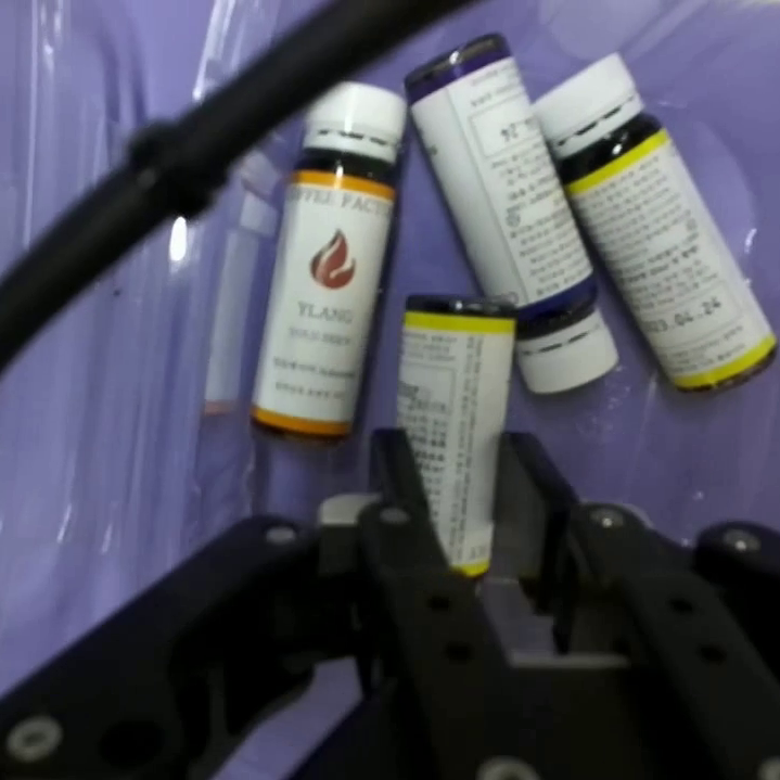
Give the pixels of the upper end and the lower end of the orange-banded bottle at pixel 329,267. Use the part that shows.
361,84 and 299,438
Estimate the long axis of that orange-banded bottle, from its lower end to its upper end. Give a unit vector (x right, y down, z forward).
x=0.18, y=-0.98, z=-0.12
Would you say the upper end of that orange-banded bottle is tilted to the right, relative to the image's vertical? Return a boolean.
True
